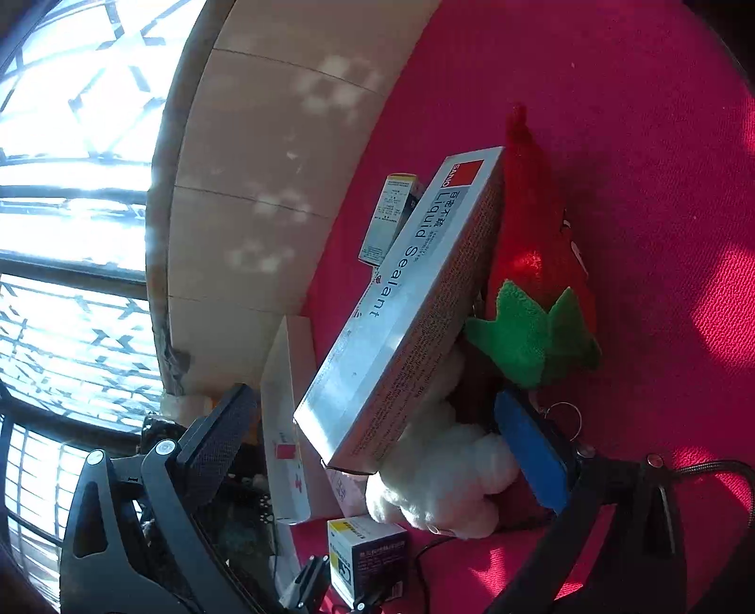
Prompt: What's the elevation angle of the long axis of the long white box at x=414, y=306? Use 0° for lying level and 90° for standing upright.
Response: 20°.

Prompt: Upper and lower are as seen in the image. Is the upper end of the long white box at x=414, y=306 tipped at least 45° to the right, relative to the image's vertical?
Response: No.

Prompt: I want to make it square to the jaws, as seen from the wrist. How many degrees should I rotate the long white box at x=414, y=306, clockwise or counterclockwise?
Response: Turn it 30° CCW.

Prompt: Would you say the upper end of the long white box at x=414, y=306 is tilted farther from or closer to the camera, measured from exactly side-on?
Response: Farther.

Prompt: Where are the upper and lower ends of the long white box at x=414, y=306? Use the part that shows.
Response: x=492, y=143 and x=327, y=465

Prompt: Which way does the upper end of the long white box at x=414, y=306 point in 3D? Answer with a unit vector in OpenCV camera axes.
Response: [0.47, -0.88, 0.12]

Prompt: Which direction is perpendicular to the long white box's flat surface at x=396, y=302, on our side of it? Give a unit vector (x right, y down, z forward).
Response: [-0.69, -0.47, -0.54]

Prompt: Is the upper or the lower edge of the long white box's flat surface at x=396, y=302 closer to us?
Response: Lower.

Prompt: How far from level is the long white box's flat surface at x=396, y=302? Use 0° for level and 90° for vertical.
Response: 22°.

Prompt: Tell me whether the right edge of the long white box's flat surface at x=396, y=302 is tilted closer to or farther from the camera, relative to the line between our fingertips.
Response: Closer.

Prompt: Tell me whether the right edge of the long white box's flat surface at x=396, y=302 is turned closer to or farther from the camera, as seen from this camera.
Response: Closer.

